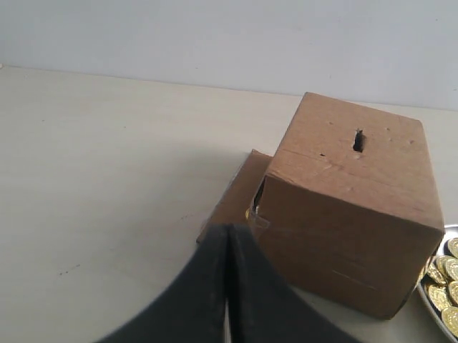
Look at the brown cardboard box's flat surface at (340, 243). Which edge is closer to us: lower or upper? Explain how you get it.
Normal (right, down, forward): [-0.33, 0.50, -0.80]
Result: upper
